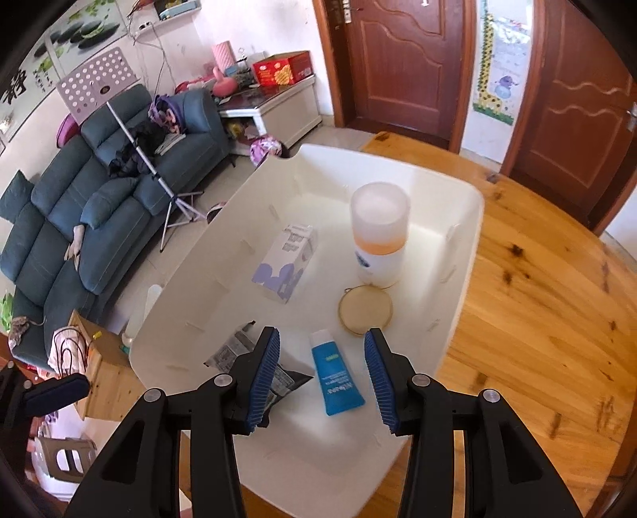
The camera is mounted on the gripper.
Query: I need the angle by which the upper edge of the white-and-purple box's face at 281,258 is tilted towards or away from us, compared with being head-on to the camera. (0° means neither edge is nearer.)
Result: 32 degrees away.
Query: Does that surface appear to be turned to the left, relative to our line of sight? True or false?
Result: True.
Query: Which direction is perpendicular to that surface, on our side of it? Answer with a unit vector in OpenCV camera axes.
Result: x=-0.16, y=-0.50, z=-0.85
